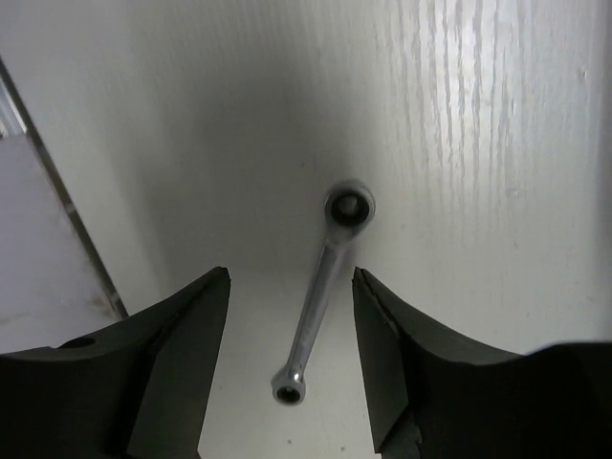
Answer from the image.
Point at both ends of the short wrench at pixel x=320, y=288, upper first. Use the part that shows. x=356, y=181 and x=282, y=402
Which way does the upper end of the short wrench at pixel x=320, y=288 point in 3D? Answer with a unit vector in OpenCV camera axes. [0.25, -0.87, -0.43]
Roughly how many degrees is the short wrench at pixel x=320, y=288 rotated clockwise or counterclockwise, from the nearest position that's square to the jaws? Clockwise by 15 degrees.
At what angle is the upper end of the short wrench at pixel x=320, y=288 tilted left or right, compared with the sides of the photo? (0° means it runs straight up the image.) Right by 18 degrees.
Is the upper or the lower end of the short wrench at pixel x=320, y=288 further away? The lower end.
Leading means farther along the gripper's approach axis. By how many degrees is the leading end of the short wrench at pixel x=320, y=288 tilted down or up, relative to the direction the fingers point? Up by 66 degrees.
